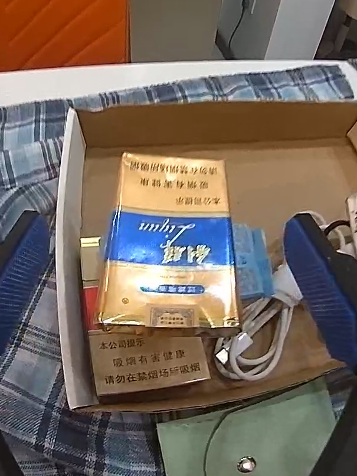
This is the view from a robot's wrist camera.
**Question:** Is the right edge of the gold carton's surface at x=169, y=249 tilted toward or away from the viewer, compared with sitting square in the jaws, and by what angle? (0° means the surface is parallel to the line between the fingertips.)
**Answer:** Away by 4 degrees

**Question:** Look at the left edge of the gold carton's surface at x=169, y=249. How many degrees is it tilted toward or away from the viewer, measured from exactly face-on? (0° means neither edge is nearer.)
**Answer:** Toward by 6 degrees

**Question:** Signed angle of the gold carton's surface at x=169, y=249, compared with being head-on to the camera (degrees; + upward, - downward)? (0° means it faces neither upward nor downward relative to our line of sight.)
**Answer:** 26

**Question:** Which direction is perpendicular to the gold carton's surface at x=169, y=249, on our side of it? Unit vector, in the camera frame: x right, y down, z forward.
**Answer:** x=0.12, y=-0.46, z=-0.88

